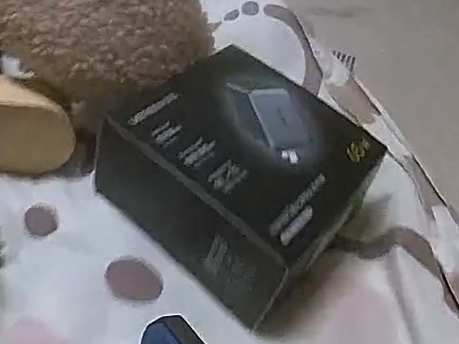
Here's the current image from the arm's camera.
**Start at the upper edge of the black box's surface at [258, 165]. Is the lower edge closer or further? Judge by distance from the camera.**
Closer

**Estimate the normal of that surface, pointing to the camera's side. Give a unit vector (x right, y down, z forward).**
[0.23, -0.69, -0.68]

